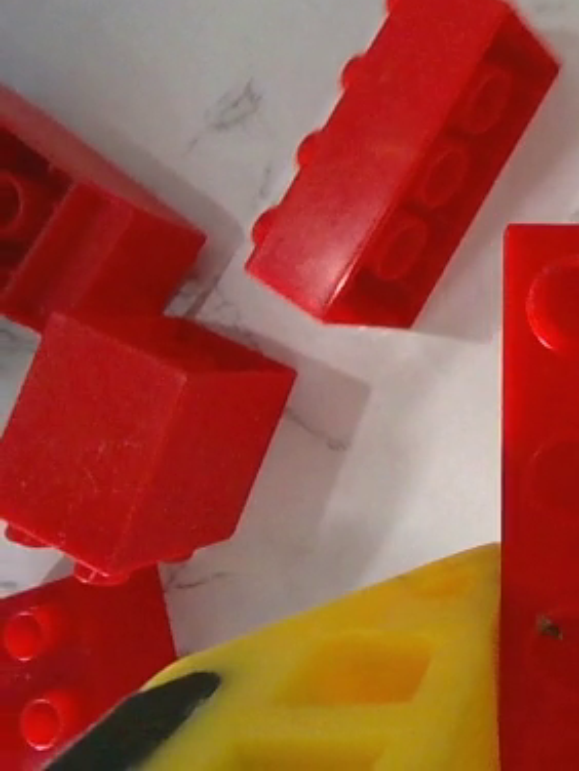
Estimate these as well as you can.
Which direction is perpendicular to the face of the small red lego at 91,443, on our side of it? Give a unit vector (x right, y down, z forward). x=-0.55, y=0.01, z=-0.83
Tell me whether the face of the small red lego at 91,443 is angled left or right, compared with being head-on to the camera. left
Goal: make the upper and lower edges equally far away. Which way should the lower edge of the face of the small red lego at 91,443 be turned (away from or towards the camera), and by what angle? turn it 4 deg towards the camera
